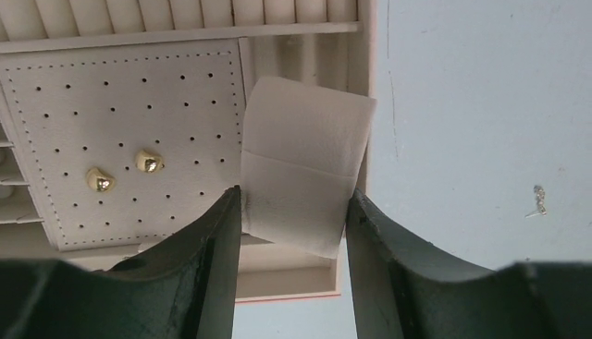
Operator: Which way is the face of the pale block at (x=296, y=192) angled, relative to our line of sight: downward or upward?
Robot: Down
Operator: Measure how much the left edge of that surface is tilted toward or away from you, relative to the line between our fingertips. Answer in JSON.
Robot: {"direction": "away", "degrees": 13}
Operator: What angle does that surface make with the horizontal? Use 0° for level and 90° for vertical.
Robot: 17 deg
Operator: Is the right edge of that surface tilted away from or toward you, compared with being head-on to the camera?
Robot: Toward
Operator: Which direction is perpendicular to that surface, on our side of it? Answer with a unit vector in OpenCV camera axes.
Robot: x=-0.24, y=0.37, z=-0.90
